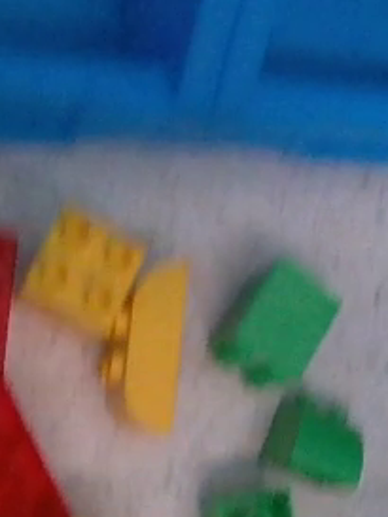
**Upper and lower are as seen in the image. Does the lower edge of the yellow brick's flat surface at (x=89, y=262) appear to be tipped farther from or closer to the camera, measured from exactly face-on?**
Closer

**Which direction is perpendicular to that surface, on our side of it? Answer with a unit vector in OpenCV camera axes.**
[0.31, -0.21, -0.93]

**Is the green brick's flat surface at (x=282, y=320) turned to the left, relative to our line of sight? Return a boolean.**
False

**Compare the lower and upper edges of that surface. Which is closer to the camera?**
Lower

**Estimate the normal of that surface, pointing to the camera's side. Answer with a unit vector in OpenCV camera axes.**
[0.31, -0.23, -0.92]

